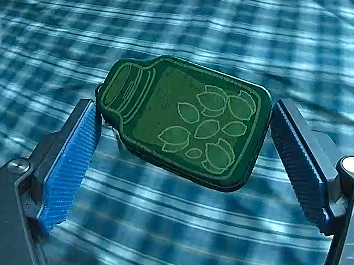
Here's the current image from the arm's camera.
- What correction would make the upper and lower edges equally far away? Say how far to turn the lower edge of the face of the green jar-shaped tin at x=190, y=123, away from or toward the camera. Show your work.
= Normal (right, down, forward): (-0.14, -0.28, -0.95)
Result: turn it away from the camera by 18°
